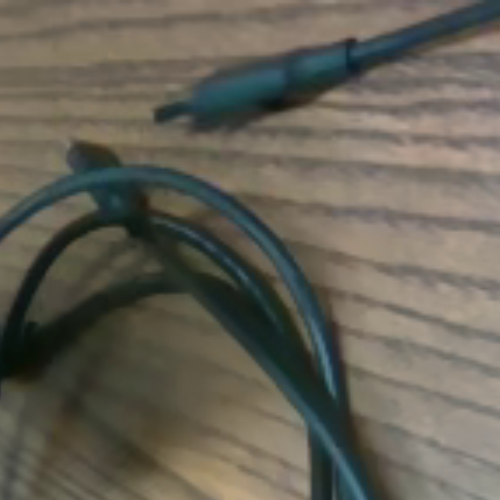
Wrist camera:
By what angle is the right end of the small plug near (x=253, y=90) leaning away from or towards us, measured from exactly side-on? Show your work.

Ends: right (x=357, y=57); left (x=155, y=120)
Axis, left to right (right, down, forward): (0.80, -0.11, -0.59)
Result: 35 degrees towards us

